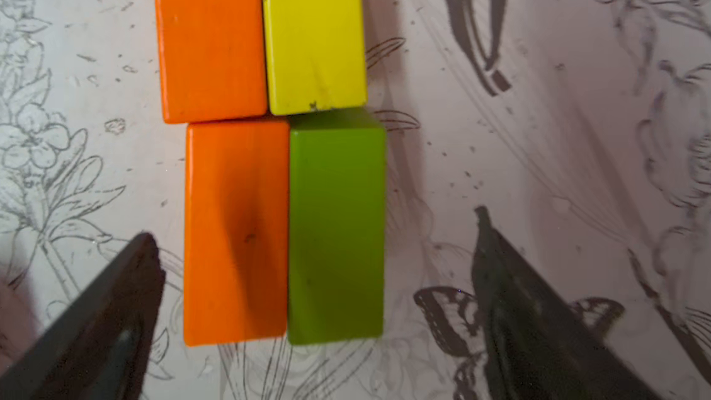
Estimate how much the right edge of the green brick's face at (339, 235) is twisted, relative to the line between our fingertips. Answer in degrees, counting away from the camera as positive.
9
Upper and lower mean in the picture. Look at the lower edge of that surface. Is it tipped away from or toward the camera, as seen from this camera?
away
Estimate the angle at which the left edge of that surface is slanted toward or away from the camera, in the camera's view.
13° toward
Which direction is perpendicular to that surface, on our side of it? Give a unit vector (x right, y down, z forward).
[0.24, 0.38, -0.89]
